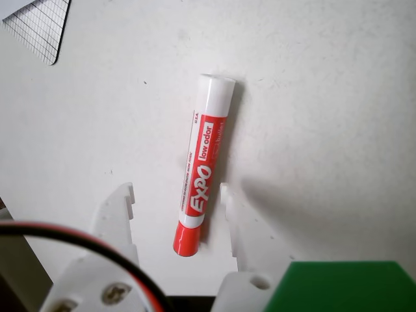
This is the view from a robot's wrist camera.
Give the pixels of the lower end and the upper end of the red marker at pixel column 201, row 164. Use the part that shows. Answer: column 183, row 256 and column 218, row 76
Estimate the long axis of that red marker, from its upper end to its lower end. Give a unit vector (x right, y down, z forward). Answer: [-0.18, 0.89, 0.42]
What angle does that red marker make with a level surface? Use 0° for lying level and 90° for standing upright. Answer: 0 degrees
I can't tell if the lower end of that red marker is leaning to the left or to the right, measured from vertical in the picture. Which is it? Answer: Left
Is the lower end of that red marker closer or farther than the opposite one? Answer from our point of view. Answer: Farther
